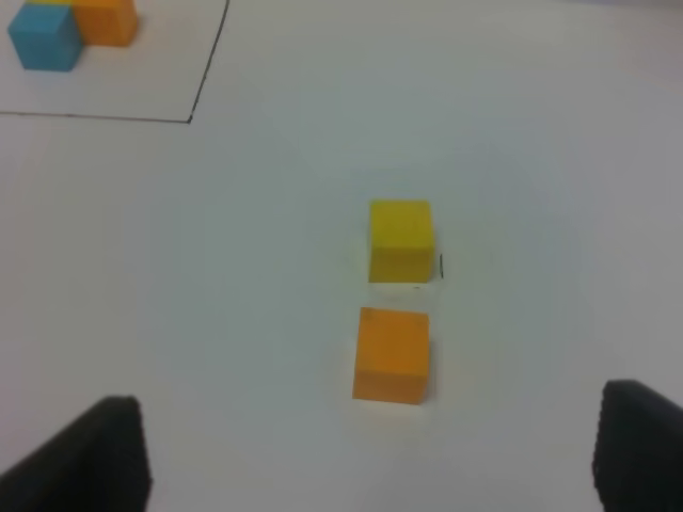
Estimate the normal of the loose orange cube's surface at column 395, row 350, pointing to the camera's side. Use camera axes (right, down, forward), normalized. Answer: (0.01, -0.51, -0.86)
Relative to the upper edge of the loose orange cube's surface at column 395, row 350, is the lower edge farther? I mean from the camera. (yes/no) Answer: No
